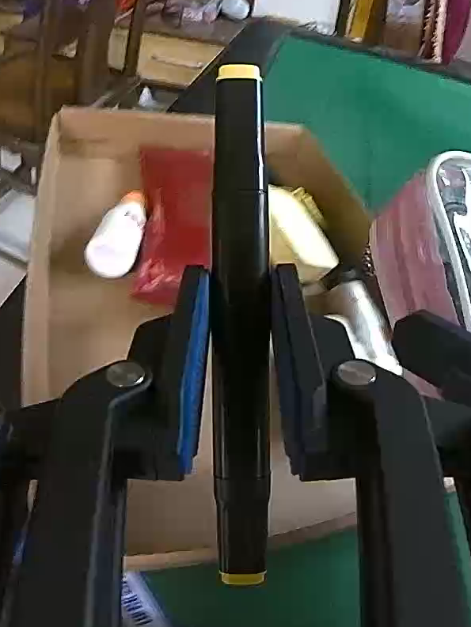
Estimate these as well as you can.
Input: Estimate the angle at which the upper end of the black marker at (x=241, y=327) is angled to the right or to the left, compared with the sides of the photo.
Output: Left by 1 degree
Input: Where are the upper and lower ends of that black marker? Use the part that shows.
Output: (x=239, y=64) and (x=243, y=584)
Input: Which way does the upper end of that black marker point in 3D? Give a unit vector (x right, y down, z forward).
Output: x=-0.01, y=-1.00, z=0.02
